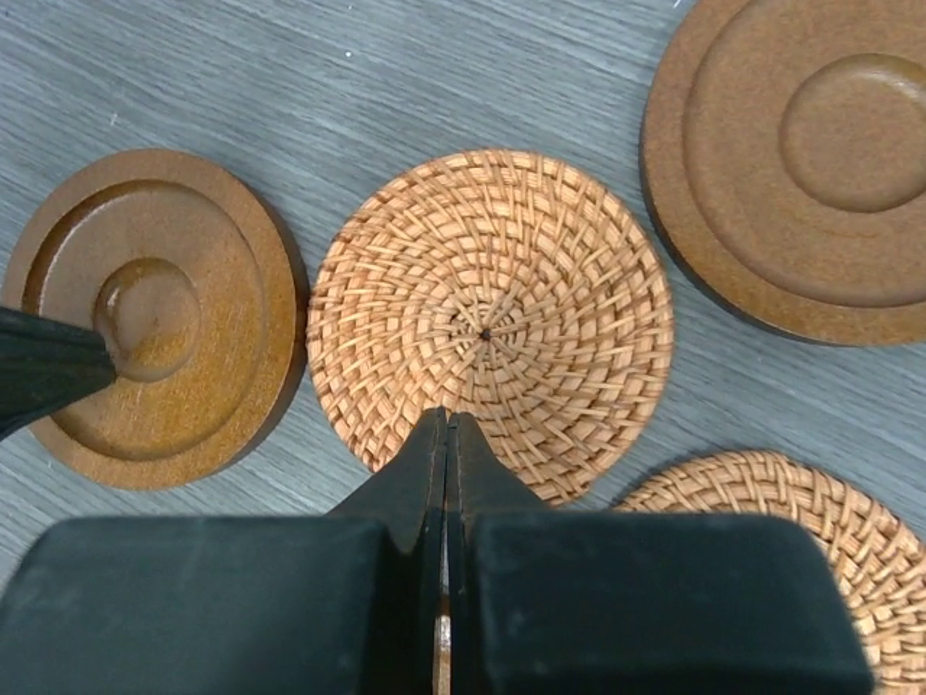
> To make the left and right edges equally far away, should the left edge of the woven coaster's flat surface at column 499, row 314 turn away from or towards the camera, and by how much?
Turn it towards the camera by 6 degrees.
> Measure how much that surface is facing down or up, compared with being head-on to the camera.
Up by 5 degrees.
